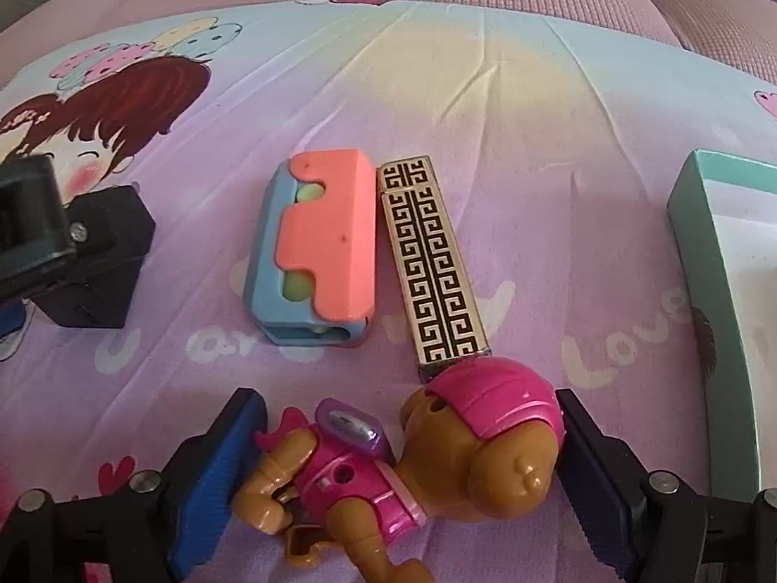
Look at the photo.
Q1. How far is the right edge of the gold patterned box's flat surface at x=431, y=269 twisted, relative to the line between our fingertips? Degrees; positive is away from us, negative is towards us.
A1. -5

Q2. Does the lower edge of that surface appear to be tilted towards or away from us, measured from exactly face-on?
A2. towards

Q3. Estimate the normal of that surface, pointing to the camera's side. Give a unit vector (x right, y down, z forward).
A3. x=-0.11, y=-0.49, z=-0.86

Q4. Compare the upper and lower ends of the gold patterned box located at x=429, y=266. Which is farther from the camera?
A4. upper

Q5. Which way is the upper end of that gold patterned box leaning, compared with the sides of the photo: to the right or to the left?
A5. left

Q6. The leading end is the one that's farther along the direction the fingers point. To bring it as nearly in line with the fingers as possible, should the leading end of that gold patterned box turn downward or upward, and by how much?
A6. turn it 43 degrees down

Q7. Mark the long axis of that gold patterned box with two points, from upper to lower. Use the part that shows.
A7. x=400, y=159 and x=456, y=373

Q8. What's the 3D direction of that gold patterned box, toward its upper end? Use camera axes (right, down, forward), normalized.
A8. x=-0.17, y=-0.85, z=0.50

